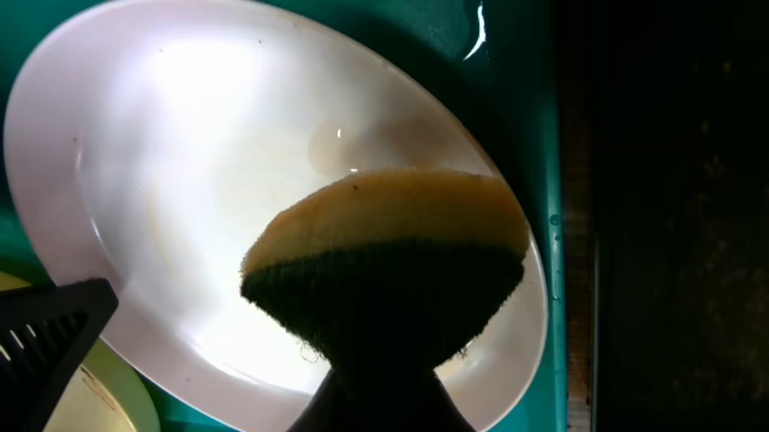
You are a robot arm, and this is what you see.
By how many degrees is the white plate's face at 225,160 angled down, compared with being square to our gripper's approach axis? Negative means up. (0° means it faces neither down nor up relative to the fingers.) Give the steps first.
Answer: Normal (right, down, forward): (-0.24, 0.50, -0.83)
Fingers: (0.00, -0.42, 0.91)
Result: 7
